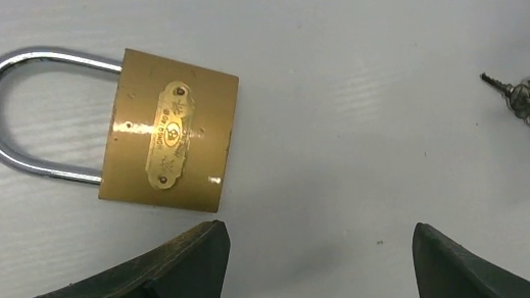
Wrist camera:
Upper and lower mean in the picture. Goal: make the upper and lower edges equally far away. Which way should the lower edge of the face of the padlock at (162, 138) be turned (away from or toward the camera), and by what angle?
Turn it away from the camera by 6 degrees

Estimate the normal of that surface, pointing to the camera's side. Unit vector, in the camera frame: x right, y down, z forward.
x=0.28, y=-0.08, z=-0.96

